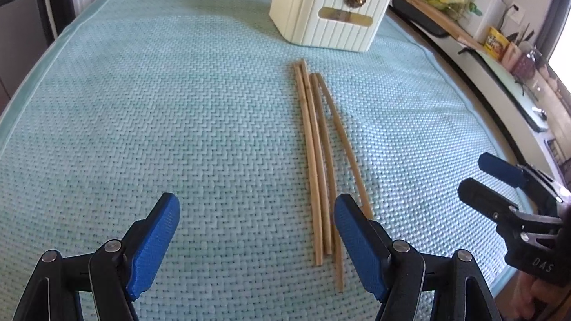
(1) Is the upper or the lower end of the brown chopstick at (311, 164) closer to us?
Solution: the lower end
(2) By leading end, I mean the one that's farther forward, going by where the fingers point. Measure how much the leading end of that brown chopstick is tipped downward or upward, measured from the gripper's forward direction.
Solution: 34 degrees upward
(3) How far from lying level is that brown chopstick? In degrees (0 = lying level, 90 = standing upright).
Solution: 0 degrees
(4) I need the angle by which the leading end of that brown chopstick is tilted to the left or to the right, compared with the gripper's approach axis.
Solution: 3 degrees to the right
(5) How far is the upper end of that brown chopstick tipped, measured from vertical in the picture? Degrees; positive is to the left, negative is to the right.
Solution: 6
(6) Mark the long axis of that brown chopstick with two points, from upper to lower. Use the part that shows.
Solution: (297, 63) and (319, 265)
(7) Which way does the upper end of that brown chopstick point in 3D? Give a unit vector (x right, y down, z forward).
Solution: x=-0.03, y=-0.83, z=0.56
